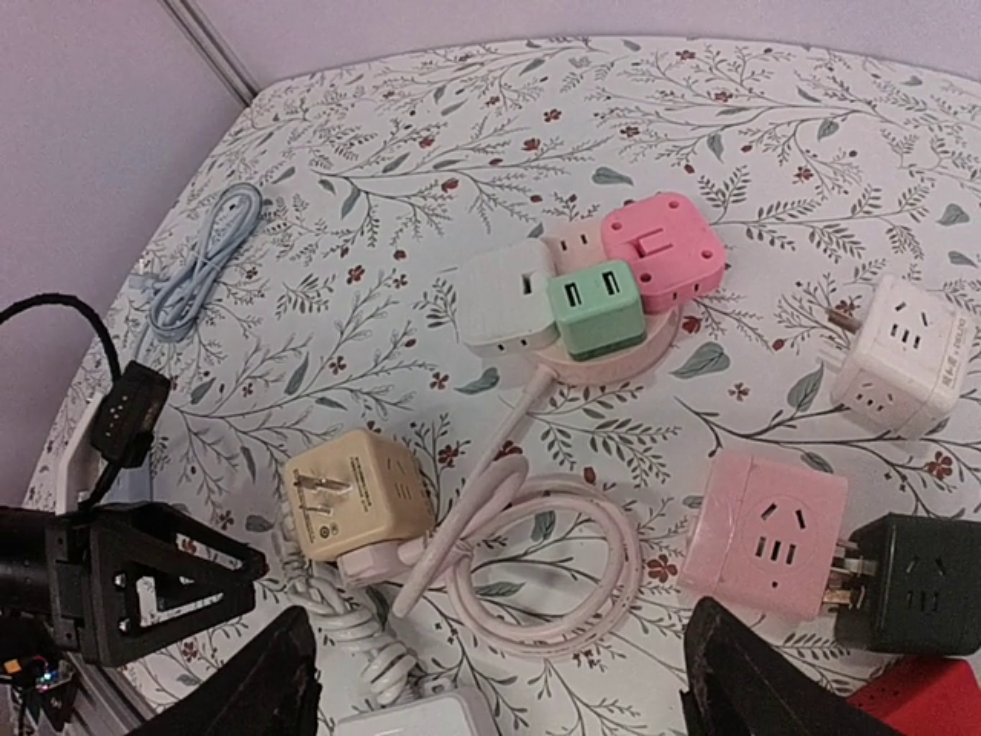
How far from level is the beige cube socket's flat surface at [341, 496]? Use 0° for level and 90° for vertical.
8°
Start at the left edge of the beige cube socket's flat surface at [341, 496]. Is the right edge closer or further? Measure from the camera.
Closer
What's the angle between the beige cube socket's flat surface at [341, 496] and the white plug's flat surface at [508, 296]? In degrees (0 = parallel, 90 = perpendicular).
9°
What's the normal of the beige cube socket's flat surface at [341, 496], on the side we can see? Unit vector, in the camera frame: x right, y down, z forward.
x=-0.26, y=-0.32, z=-0.91
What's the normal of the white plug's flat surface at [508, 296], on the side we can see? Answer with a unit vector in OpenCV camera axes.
x=-0.32, y=-0.45, z=-0.84
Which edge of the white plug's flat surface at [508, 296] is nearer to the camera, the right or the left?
Right
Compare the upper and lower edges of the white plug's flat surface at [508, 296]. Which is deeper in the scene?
Upper
